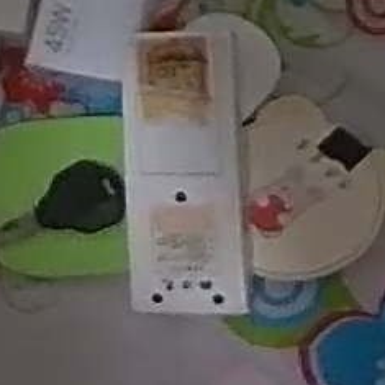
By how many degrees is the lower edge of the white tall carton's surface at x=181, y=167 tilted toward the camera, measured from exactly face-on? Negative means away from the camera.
-1
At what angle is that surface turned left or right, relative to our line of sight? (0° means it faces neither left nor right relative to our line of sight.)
12° left
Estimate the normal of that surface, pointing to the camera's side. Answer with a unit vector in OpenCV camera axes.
x=-0.19, y=0.04, z=-0.98
